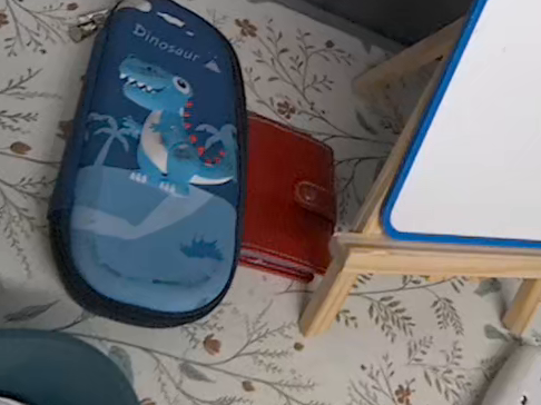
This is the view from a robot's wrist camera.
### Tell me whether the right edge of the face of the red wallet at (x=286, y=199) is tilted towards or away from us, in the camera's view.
away

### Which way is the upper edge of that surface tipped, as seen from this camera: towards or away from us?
away

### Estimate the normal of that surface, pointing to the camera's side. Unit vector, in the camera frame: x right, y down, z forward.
x=0.46, y=-0.47, z=-0.75

